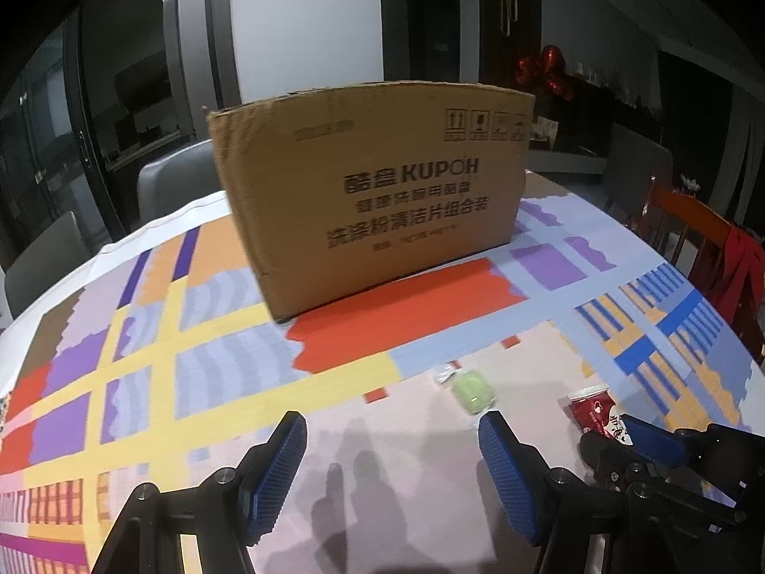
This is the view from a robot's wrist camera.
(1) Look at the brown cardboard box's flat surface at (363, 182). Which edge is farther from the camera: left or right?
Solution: Right.
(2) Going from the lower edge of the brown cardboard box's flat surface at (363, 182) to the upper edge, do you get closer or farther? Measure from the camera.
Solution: Closer.
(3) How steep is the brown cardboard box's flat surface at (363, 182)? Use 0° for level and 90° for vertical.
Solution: 89 degrees.
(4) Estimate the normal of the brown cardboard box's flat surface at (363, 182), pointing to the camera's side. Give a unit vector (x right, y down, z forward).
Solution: x=0.44, y=0.57, z=-0.70
